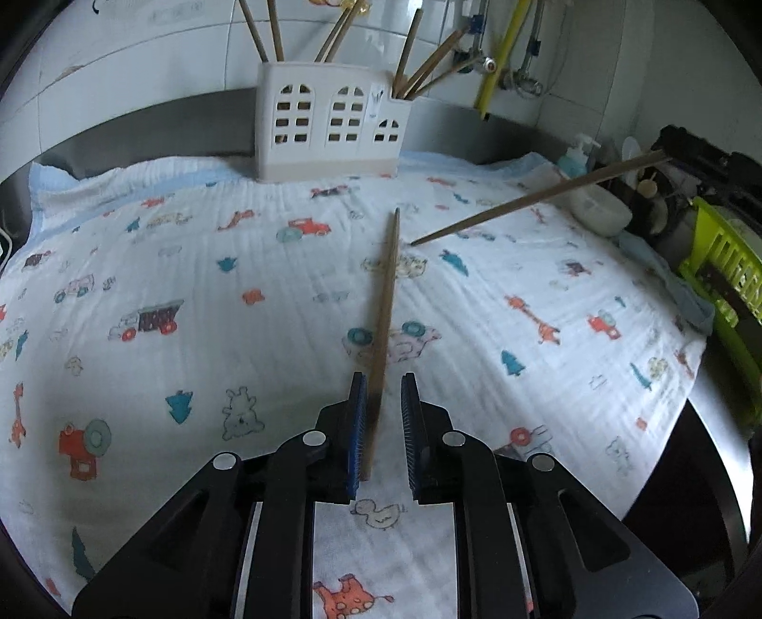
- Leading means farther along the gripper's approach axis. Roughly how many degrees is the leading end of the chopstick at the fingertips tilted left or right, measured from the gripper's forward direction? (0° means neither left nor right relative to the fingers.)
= 6° right
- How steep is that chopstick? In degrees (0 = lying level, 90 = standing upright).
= 1°
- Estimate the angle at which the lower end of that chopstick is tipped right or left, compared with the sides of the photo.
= 7° left
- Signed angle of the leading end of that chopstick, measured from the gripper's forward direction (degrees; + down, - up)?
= -30
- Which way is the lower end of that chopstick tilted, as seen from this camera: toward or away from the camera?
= Toward the camera
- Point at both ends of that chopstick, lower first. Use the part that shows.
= <364, 480> and <397, 208>
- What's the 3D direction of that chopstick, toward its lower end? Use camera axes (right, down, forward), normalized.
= x=-0.10, y=0.71, z=-0.70
